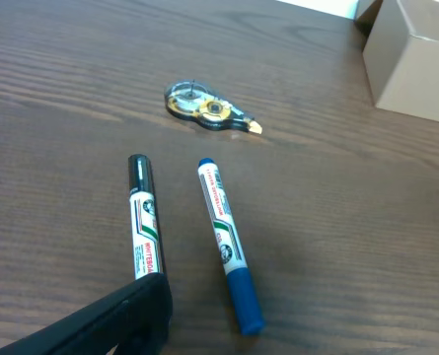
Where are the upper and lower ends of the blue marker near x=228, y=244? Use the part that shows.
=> x=205, y=158 and x=253, y=335
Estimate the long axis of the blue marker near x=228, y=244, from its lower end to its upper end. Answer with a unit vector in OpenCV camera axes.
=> (-0.21, -0.77, 0.60)
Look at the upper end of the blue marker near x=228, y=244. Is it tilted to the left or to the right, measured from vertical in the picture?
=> To the left.
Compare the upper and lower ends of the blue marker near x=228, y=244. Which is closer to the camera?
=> The lower end.
